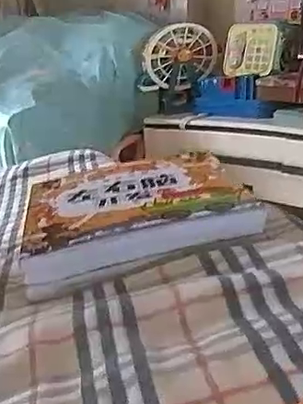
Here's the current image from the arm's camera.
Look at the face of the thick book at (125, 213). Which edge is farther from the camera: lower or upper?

Upper

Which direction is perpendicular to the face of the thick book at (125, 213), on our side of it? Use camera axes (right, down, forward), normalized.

x=-0.09, y=-0.94, z=-0.33

